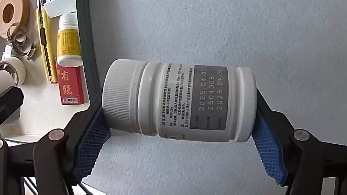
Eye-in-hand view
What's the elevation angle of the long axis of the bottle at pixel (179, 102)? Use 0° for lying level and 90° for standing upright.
3 degrees
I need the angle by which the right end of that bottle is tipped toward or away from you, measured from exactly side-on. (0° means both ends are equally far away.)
3 degrees toward
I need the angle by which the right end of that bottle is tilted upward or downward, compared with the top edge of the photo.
6 degrees down
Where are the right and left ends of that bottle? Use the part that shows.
(256, 107) and (102, 92)
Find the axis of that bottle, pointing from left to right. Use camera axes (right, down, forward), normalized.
[0.99, 0.10, -0.08]
